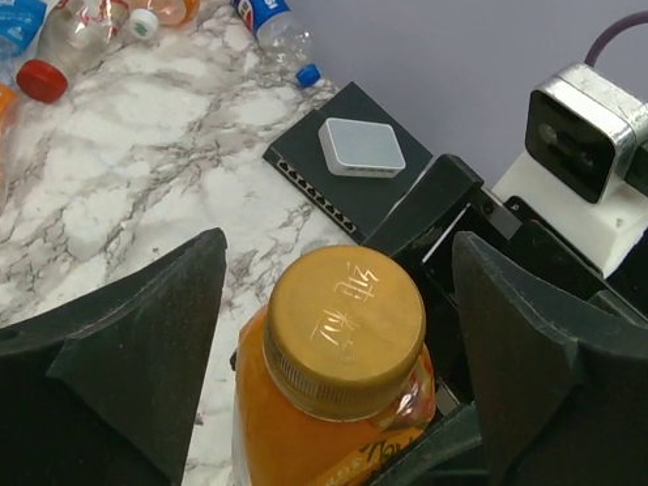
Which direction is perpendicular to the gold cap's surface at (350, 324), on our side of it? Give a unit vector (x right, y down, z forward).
(0.15, -0.58, -0.80)
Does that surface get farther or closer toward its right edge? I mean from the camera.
Farther
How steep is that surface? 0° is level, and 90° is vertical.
20 deg
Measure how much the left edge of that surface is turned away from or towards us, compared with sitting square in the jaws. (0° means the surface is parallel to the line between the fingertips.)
Towards us by 12 deg
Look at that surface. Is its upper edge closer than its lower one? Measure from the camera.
Nope
